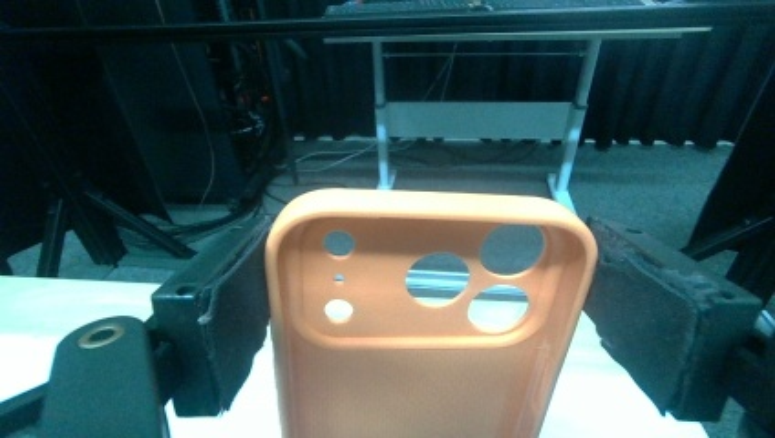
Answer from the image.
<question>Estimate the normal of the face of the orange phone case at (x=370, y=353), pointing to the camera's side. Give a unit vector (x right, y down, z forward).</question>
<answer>[0.04, 0.32, -0.95]</answer>
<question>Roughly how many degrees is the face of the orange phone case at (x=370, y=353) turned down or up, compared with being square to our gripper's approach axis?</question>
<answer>Down by 1°.</answer>
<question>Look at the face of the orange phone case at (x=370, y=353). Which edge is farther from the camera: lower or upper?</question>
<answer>The lower edge.</answer>
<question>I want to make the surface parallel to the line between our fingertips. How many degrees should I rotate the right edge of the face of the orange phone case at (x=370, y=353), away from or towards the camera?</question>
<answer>Turn it towards the camera by 2°.</answer>
